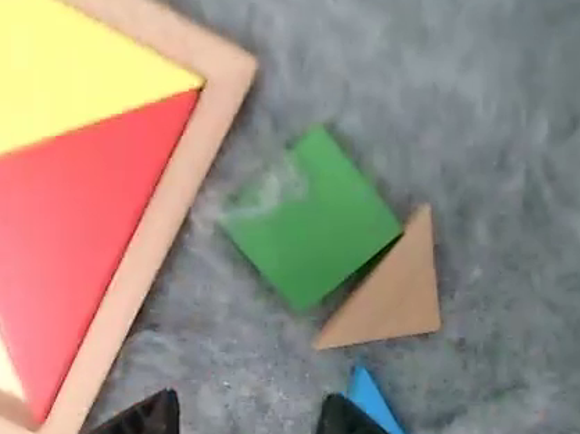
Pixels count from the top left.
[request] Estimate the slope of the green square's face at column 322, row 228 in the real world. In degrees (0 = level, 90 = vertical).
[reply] 1 degree
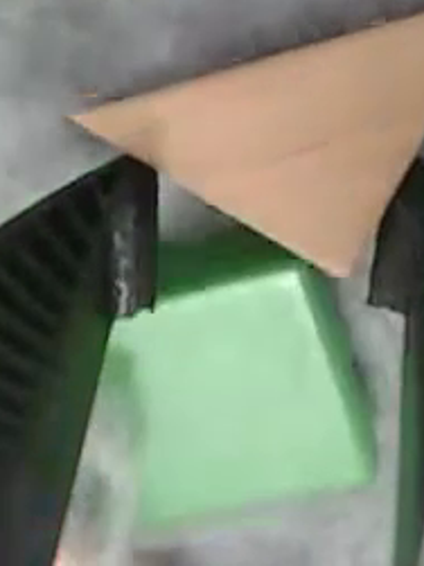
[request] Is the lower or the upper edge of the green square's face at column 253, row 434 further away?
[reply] lower
